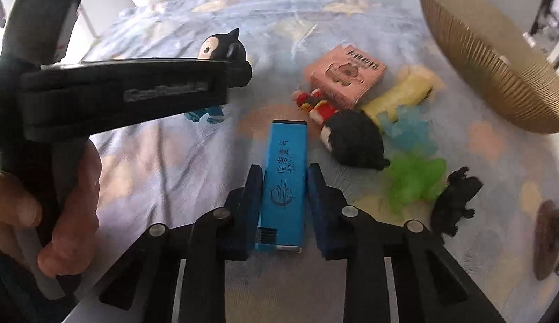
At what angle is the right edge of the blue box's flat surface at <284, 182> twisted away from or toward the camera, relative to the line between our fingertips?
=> 1° toward.
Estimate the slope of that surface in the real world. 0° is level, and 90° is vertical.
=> 4°.
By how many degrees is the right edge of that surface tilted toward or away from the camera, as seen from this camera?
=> 0°.
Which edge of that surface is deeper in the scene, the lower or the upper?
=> Upper.
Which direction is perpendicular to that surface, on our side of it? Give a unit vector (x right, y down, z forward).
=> (-0.02, -0.48, -0.88)
